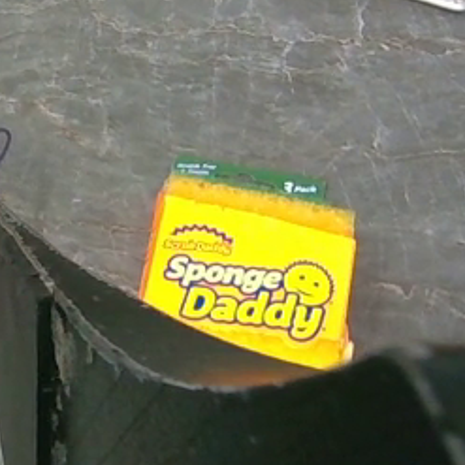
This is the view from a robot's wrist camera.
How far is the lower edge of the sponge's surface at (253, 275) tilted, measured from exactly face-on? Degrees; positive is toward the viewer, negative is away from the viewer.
14
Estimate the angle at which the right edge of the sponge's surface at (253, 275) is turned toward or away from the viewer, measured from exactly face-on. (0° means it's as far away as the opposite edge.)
Away by 12 degrees
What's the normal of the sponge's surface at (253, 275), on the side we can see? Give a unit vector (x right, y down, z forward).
(0.18, -0.29, -0.94)
